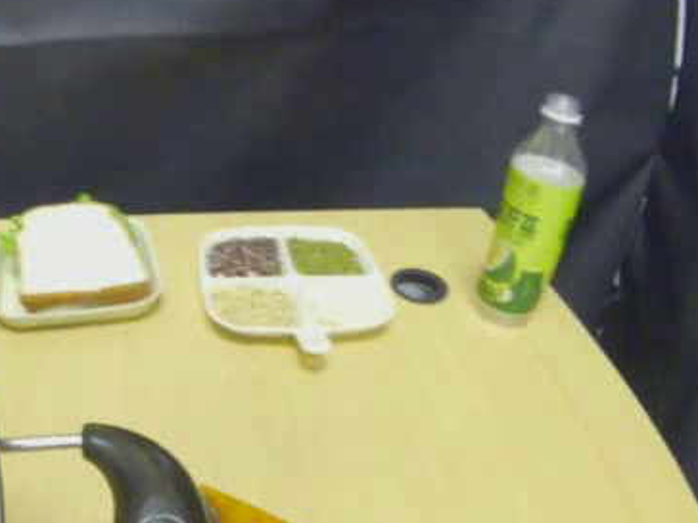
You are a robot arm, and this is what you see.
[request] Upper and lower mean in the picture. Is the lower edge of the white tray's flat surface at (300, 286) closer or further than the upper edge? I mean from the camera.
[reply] Closer
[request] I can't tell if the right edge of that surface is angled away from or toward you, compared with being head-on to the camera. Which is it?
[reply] Away
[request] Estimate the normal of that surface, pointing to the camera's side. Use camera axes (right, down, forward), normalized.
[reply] x=0.13, y=-0.80, z=-0.59
